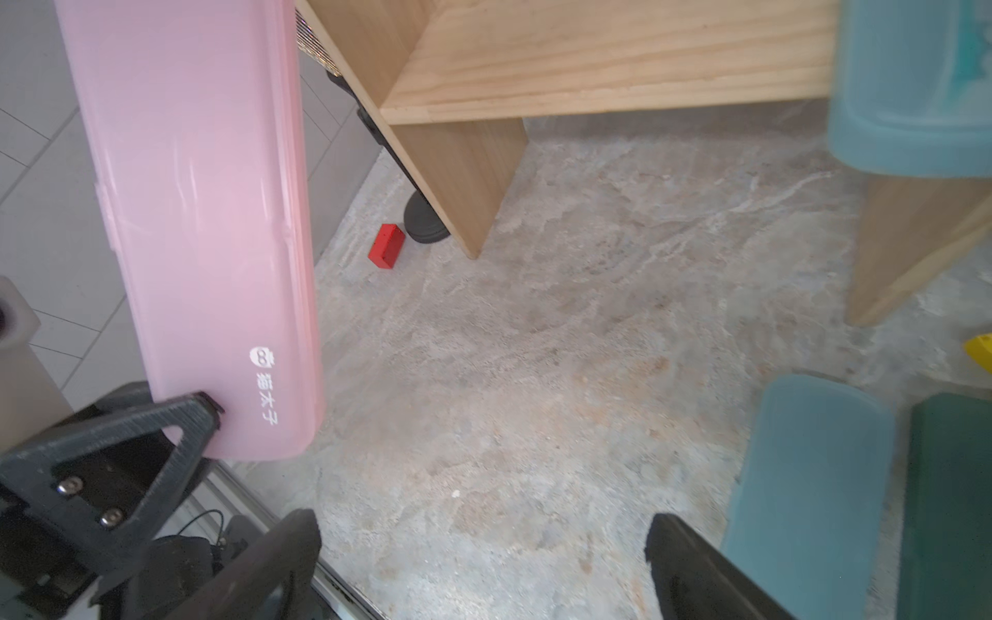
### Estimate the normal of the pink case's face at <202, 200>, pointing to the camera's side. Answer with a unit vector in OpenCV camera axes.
x=0.04, y=0.23, z=-0.97

